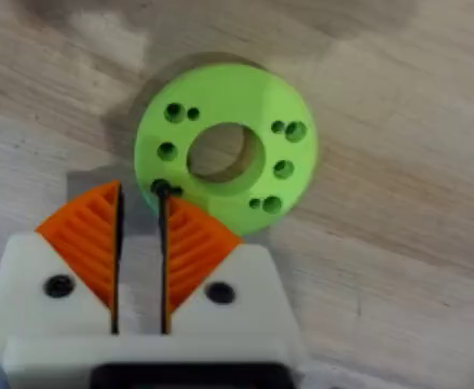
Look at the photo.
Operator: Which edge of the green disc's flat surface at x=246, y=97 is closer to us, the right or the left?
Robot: left
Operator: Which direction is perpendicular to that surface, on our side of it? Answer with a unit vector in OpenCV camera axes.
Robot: x=0.20, y=0.34, z=-0.92
